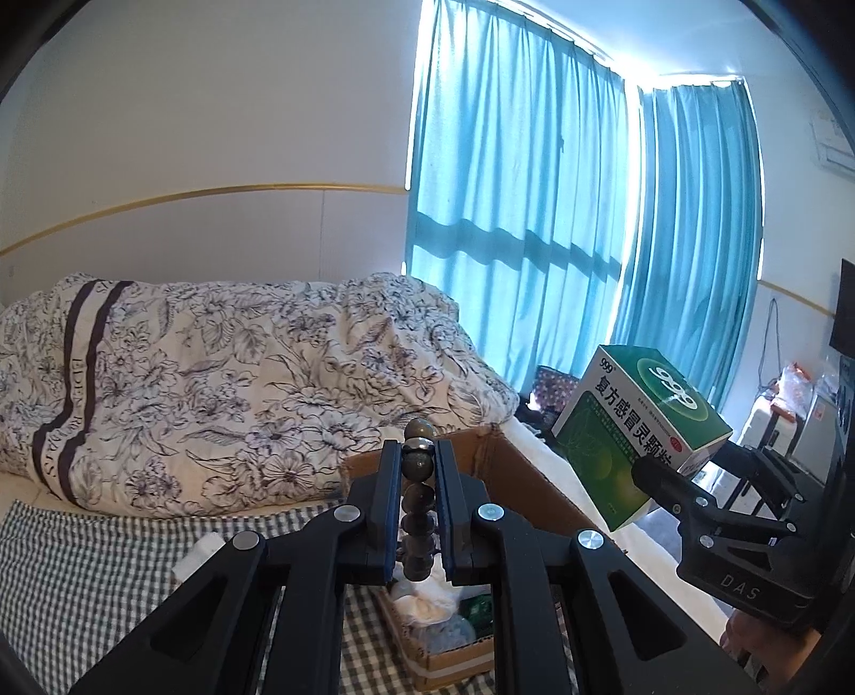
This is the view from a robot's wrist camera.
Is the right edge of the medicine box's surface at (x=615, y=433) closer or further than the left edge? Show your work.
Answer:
Normal (right, down, forward): (-0.92, -0.05, -0.39)
Result: closer
